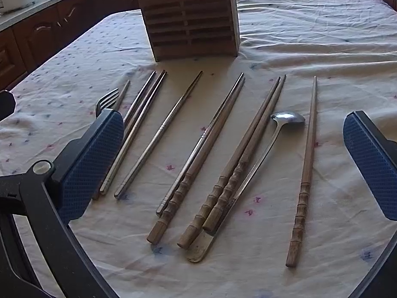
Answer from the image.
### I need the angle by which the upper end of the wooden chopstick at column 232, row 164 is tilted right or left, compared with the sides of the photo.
30 degrees right

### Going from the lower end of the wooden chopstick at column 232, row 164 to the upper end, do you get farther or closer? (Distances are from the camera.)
farther

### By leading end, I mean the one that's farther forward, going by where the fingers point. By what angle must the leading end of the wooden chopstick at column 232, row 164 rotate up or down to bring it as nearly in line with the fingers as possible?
turn it 8 degrees down

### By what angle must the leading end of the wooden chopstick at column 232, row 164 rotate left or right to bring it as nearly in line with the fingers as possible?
turn it 23 degrees left

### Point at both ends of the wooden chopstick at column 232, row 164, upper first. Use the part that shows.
column 278, row 76 and column 181, row 247

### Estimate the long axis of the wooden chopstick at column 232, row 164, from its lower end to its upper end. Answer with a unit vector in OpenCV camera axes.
(0.48, -0.67, 0.57)

